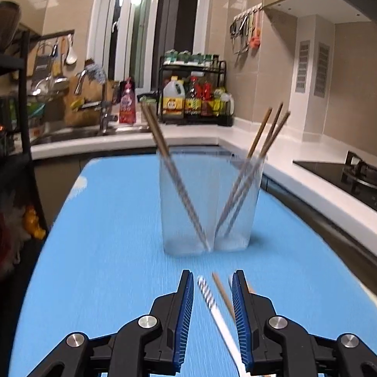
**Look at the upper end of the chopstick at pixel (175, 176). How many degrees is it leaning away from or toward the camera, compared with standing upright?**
Away by 1°

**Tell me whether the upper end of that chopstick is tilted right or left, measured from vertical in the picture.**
Left

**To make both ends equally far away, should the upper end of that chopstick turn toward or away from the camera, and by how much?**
Turn it away from the camera by 19°

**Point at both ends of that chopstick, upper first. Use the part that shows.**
(144, 103) and (208, 250)

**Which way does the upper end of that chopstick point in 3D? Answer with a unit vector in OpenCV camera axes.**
(-0.37, -0.86, -0.36)

